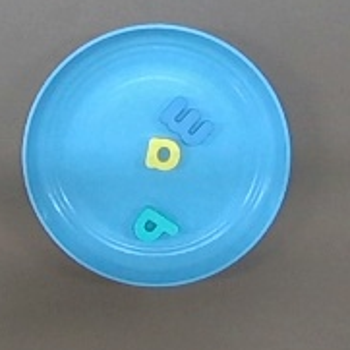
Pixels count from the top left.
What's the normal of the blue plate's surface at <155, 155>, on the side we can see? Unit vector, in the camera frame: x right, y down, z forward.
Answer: x=0.05, y=0.20, z=-0.98
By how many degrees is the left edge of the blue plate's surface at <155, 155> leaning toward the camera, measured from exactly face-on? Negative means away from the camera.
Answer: 2
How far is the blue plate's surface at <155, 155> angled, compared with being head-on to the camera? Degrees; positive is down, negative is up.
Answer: 10
